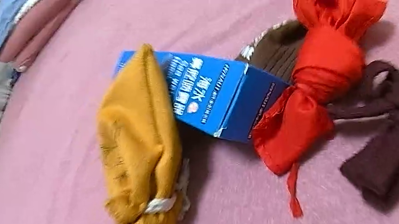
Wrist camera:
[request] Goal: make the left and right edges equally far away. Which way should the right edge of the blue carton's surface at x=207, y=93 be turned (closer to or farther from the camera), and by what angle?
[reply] Turn it farther from the camera by 42 degrees.
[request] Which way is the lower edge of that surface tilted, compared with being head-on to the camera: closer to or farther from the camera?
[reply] Closer to the camera.
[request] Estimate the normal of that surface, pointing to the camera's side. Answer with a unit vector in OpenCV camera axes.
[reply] [-0.68, -0.12, -0.72]
